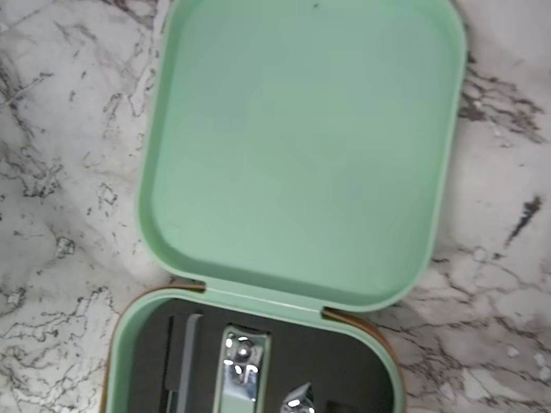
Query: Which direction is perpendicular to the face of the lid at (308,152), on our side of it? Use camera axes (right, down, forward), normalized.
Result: (-0.27, -0.19, -0.95)
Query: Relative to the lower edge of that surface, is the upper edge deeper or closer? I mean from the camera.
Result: deeper
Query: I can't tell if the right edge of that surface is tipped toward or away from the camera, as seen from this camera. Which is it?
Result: toward the camera
